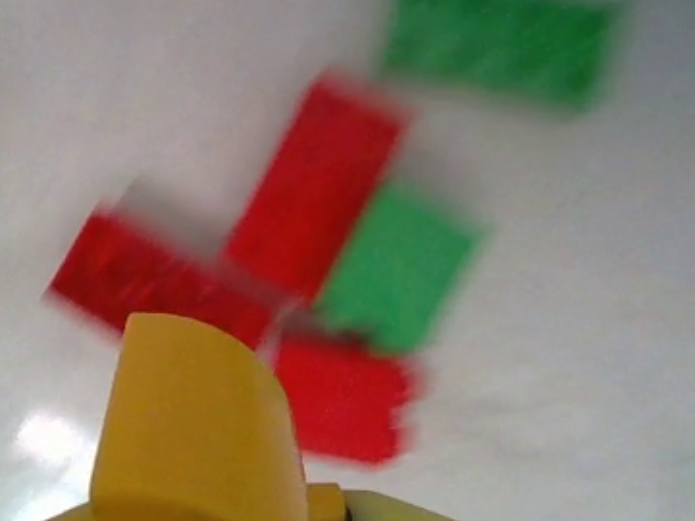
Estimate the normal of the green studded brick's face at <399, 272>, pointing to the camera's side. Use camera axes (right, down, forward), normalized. (0.06, 0.09, -0.99)
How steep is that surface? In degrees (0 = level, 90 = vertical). 2°.
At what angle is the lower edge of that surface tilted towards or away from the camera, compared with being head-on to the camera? Away by 6°.
